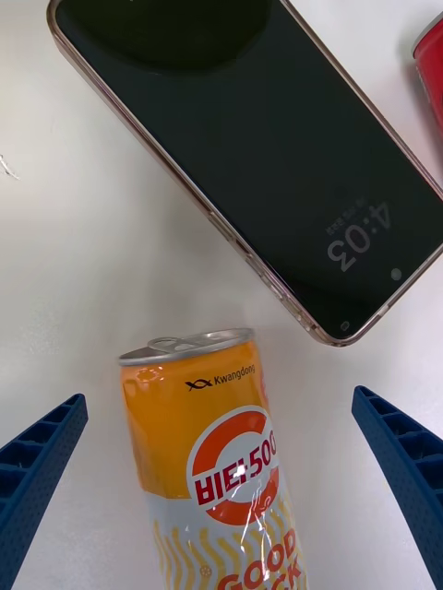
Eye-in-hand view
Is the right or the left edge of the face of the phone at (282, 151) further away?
the right edge
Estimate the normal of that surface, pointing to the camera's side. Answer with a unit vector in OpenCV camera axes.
x=0.17, y=-0.06, z=-0.98
